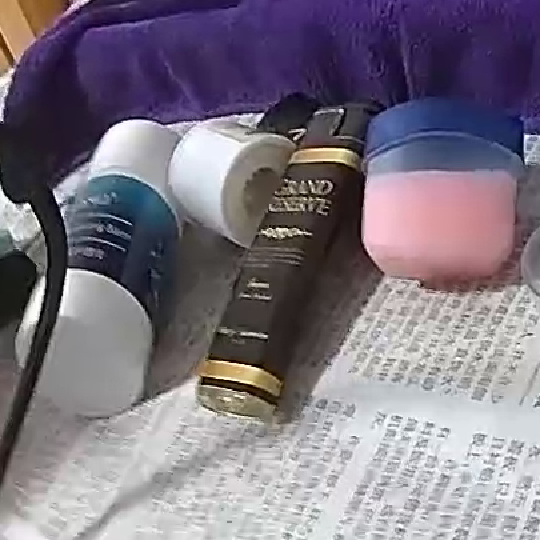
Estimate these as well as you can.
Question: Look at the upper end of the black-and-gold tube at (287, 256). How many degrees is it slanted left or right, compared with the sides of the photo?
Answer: Right by 23 degrees

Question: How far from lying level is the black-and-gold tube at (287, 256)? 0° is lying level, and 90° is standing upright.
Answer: 10 degrees

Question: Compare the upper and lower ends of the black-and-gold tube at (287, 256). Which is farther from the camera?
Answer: Upper

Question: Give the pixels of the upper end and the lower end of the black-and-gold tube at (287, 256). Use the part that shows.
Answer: (361, 102) and (227, 416)

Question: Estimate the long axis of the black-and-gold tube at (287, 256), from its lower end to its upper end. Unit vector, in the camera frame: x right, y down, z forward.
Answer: [0.39, -0.85, 0.36]

